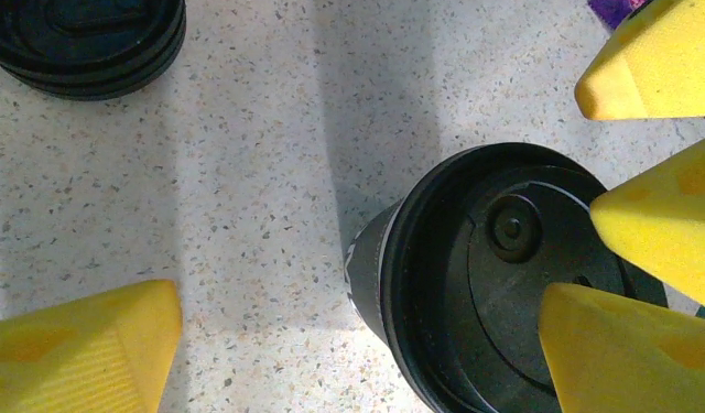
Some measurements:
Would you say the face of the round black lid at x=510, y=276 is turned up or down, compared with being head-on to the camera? down
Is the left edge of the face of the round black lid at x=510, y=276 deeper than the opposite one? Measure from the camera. no
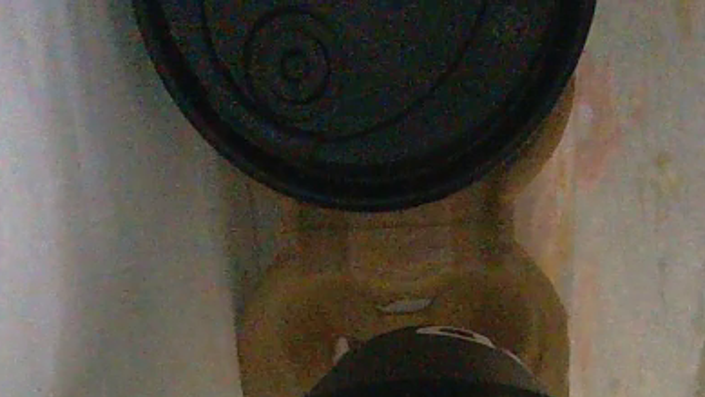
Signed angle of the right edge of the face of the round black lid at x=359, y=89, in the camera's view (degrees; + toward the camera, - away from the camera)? 3
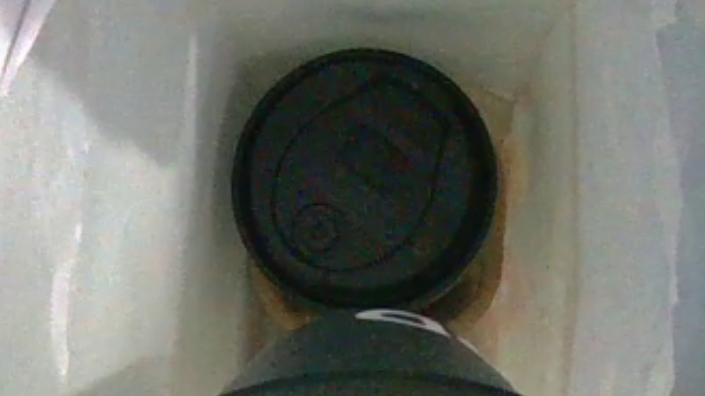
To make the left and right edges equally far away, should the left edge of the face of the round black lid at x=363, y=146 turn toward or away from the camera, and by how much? turn it toward the camera by 3 degrees
